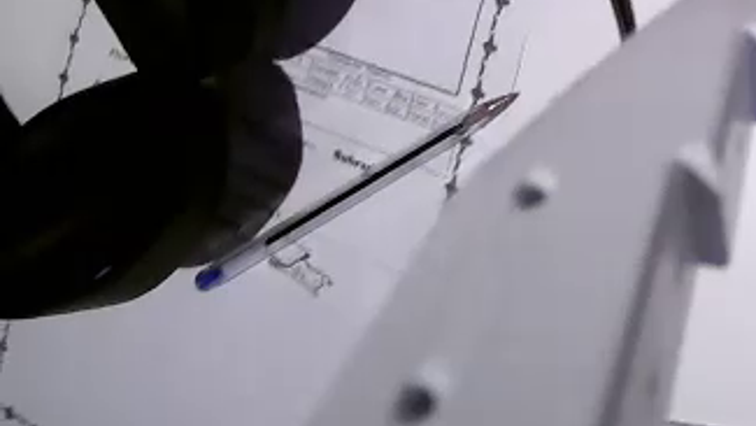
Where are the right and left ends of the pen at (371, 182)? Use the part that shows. (517, 94) and (197, 286)
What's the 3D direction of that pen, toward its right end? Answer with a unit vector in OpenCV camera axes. [0.66, -0.36, -0.66]
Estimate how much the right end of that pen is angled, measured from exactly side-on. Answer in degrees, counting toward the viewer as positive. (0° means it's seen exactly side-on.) 42
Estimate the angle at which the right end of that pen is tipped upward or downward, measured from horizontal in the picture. up by 31 degrees
